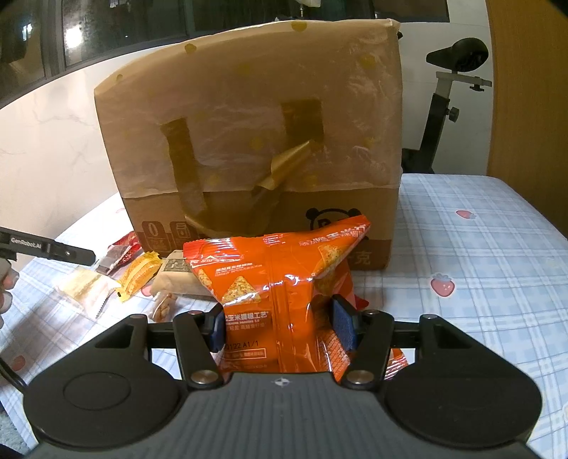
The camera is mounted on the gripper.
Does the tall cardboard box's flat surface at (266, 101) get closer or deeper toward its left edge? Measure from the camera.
deeper
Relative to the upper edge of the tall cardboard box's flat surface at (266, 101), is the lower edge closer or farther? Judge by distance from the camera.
farther
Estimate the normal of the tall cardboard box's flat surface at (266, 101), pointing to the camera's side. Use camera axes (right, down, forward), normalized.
(-0.15, 0.58, -0.80)
